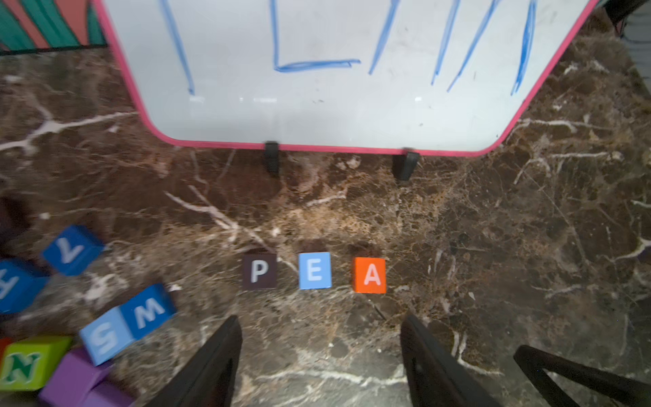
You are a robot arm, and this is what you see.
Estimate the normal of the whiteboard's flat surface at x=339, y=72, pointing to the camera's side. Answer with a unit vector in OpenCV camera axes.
(0.10, 0.69, -0.72)
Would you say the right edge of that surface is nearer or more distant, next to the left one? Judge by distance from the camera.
more distant
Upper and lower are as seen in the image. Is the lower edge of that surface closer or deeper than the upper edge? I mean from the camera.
deeper
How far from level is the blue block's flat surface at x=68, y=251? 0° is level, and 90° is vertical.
1°
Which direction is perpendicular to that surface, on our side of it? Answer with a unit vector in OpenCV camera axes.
(0.14, -0.21, -0.97)
